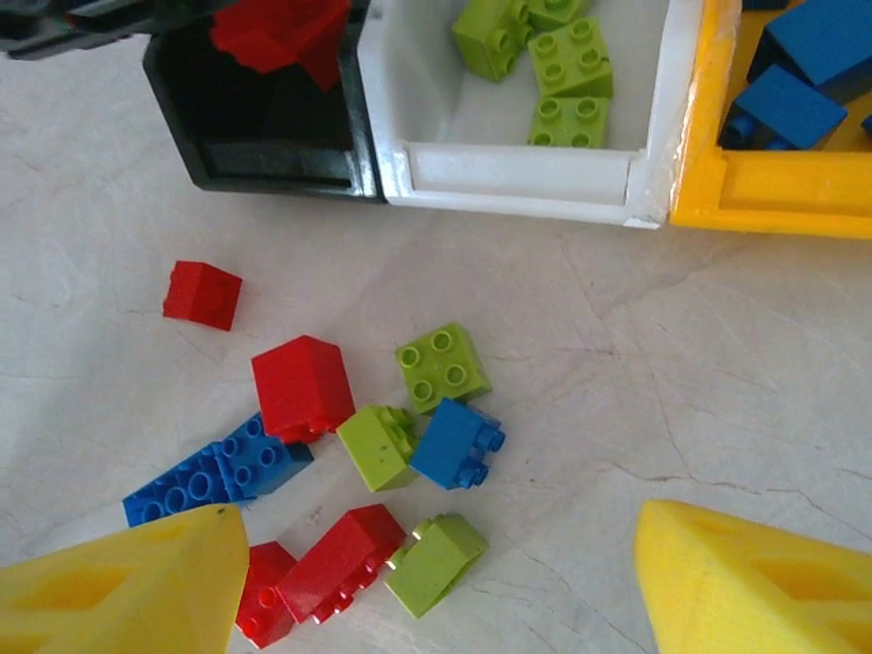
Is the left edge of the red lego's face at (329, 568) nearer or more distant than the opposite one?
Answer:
More distant.
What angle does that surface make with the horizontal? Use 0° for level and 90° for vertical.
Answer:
1 degree.
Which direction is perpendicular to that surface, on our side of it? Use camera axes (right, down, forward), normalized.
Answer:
[-0.33, -0.20, -0.92]
